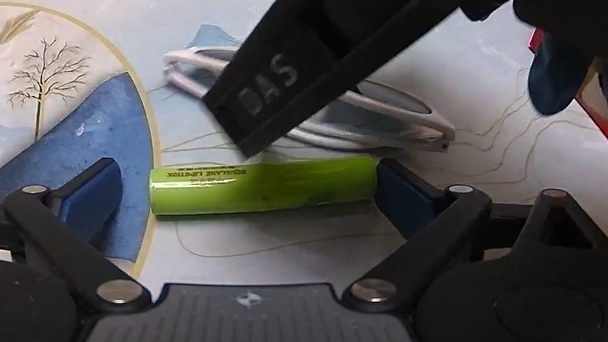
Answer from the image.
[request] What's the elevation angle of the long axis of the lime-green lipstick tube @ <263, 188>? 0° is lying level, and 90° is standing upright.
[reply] 1°
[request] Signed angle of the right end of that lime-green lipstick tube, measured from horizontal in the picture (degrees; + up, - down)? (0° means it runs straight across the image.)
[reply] 4
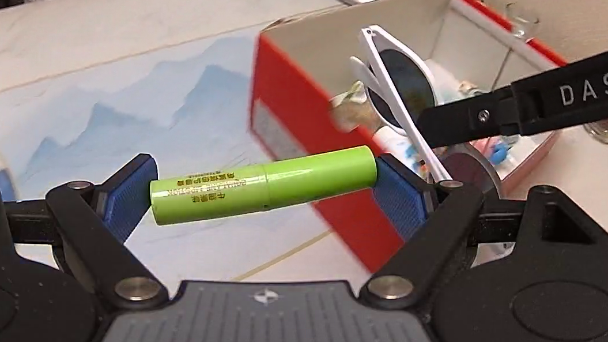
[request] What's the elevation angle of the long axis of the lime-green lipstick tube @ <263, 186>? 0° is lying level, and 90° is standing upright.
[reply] 8°
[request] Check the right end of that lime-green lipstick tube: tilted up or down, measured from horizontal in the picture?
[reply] Up
